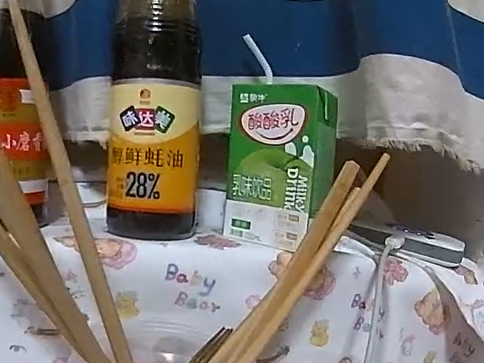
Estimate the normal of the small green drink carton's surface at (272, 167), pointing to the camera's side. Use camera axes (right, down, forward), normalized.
x=-0.50, y=-0.03, z=-0.86
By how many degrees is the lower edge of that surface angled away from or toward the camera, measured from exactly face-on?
4° toward
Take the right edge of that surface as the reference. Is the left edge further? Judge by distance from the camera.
Yes
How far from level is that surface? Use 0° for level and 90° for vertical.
90°
